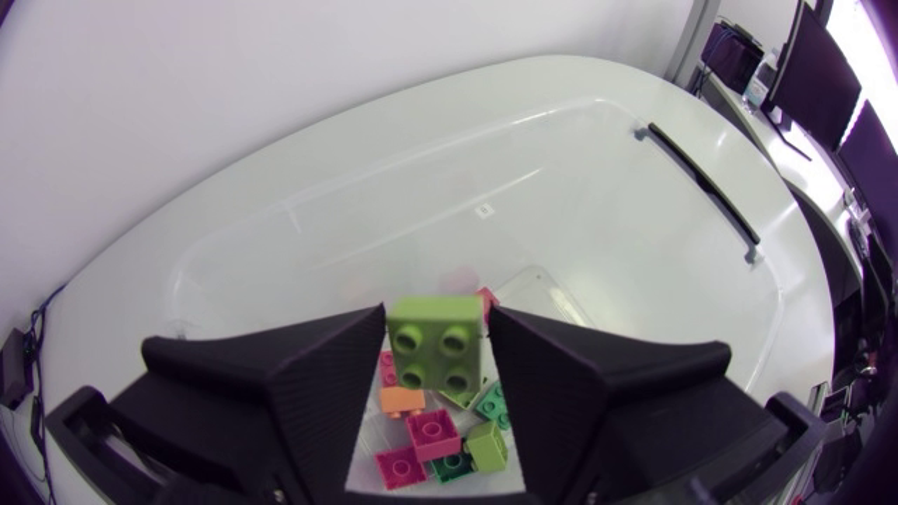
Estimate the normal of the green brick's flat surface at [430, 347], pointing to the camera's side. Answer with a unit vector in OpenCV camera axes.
x=-0.04, y=0.28, z=-0.96
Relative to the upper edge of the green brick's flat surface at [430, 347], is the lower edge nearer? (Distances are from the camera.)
Nope.
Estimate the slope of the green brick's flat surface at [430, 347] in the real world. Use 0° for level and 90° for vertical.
47 degrees.
